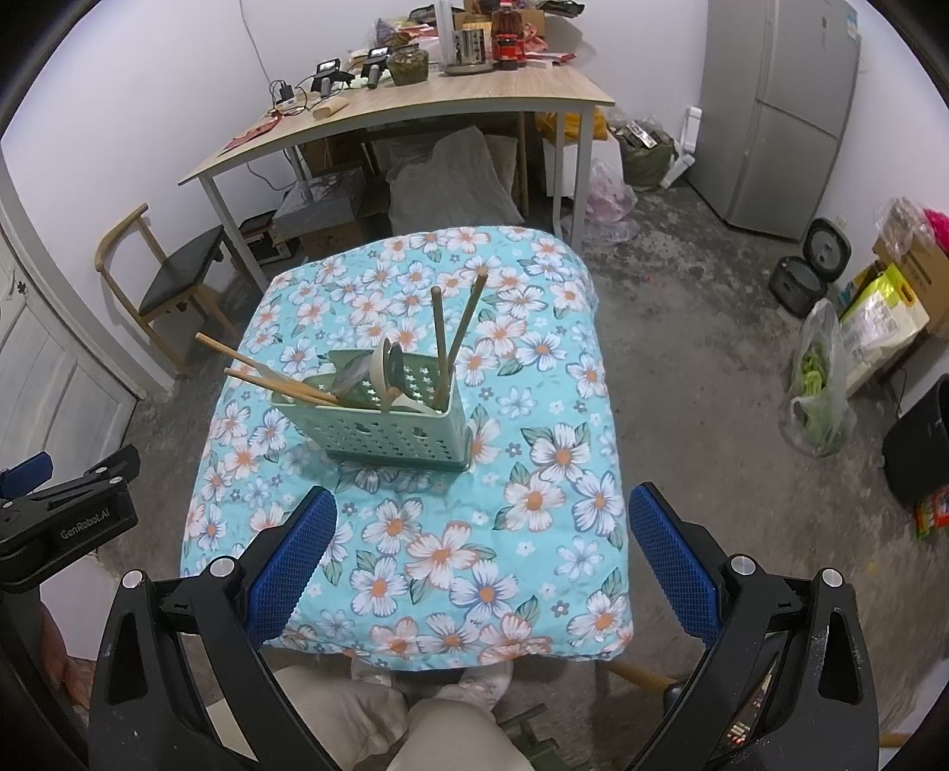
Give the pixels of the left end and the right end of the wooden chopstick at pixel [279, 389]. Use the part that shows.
[225, 369] and [335, 407]
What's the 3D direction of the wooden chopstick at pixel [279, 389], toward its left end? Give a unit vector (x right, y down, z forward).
[-0.57, -0.29, -0.77]
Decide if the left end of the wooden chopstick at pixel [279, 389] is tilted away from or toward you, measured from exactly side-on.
Toward
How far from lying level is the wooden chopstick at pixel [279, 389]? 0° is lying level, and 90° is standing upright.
59 degrees
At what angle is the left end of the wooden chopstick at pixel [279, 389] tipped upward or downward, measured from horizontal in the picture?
Up by 19 degrees
